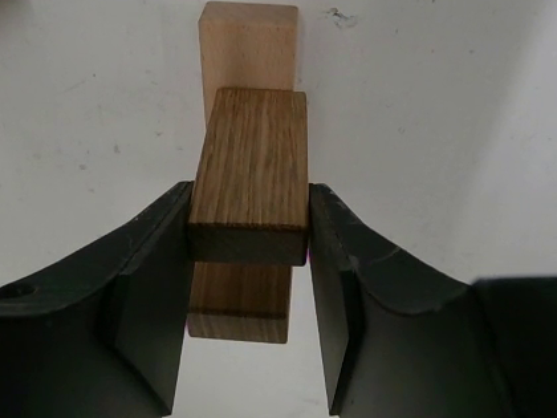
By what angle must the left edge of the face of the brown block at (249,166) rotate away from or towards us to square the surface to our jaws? turn it 2° away from us
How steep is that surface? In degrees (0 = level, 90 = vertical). 89°
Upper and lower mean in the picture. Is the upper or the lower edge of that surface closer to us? the lower edge
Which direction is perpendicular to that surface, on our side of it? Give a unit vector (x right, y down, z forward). [0.05, -0.68, -0.73]
